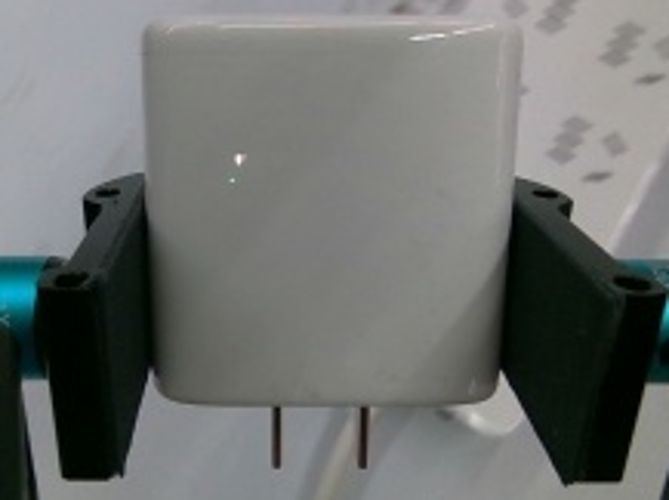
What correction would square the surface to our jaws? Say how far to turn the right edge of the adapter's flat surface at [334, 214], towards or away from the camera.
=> turn it 3 degrees away from the camera
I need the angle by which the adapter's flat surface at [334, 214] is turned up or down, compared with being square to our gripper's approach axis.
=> 5 degrees up
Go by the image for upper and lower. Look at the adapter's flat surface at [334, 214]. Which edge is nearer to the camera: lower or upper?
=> upper
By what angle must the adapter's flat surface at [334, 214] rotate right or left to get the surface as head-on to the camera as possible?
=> turn it 4 degrees left
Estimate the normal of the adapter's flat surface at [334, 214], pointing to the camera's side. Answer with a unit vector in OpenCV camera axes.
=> [0.06, 0.27, -0.96]
